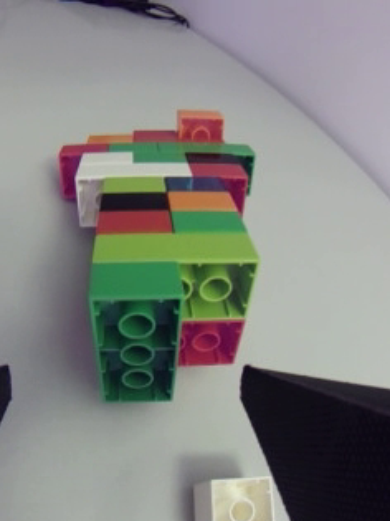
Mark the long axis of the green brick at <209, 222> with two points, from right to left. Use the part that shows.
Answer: <245, 222> and <172, 222>
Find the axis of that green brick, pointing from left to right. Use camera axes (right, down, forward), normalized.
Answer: (0.99, -0.01, 0.15)
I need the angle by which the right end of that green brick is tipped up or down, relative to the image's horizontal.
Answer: 0°
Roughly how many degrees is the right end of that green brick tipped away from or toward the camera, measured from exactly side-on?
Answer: away from the camera by 11°
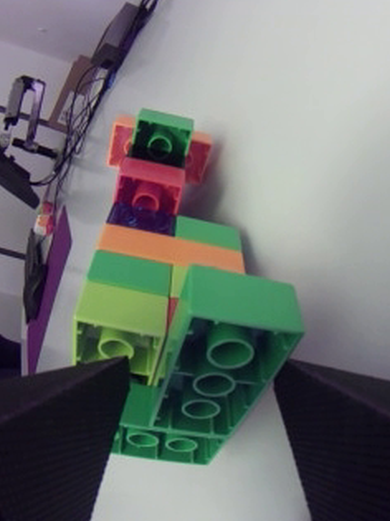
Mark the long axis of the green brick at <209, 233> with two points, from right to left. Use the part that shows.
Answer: <242, 241> and <175, 225>
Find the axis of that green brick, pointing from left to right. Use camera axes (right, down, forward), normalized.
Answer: (0.97, 0.22, 0.09)
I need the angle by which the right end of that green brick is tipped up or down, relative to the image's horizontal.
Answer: down by 14°
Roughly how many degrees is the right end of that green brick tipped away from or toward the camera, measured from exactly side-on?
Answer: away from the camera by 6°
